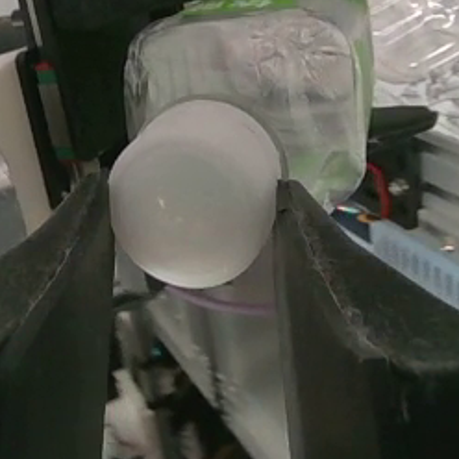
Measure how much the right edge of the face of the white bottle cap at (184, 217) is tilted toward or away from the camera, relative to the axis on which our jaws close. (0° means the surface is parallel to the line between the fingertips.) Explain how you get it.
Normal (right, down, forward): (-0.06, 0.39, -0.92)
Line between the fingertips: (1.00, 0.00, 0.03)
Result: 5 degrees toward

